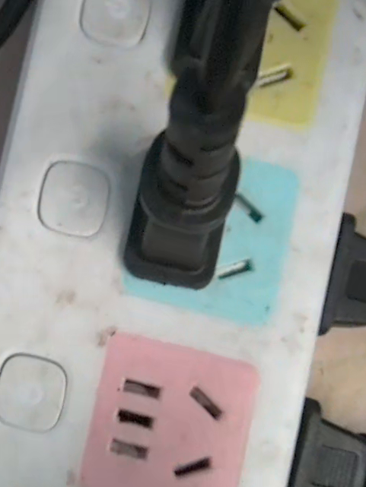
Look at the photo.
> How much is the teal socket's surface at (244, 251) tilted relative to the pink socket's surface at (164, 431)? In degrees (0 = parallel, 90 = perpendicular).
0°.
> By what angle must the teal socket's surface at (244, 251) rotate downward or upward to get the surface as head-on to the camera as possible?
Turn it downward by 11°.
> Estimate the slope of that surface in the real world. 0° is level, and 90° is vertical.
1°.
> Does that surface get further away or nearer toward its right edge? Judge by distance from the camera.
Further away.
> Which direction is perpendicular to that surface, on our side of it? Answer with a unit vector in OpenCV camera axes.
[0.19, -0.20, -0.96]
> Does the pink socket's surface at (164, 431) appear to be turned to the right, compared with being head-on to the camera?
Yes.
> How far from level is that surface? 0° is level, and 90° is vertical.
1°.
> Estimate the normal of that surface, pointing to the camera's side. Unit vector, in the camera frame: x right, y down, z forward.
[0.19, -0.20, -0.96]
